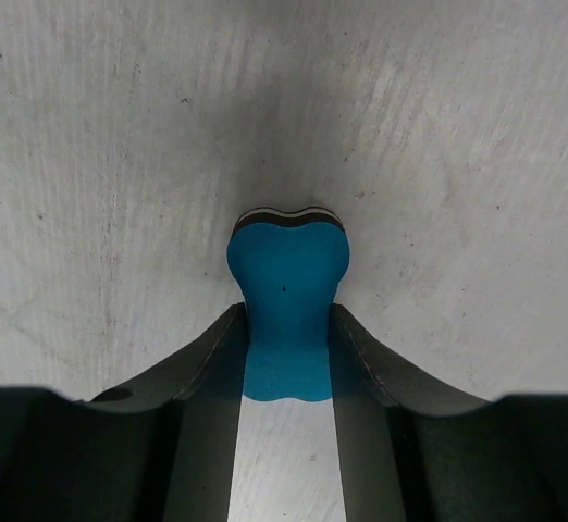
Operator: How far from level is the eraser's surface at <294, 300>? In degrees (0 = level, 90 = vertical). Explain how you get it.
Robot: Normal (right, down, forward): (0.11, 0.41, -0.91)
Up: (-0.01, 0.44, -0.90)
Result: 7 deg
